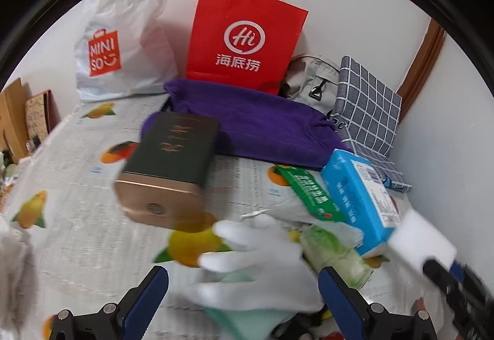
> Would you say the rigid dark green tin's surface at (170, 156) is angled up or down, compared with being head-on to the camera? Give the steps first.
Normal (right, down, forward): [0.26, -0.70, -0.67]
Result: Up
